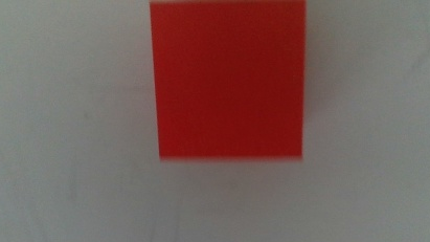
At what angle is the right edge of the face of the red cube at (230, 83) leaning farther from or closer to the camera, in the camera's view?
closer by 2 deg
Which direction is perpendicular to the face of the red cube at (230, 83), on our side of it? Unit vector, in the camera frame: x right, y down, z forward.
(-0.06, 0.10, -0.99)
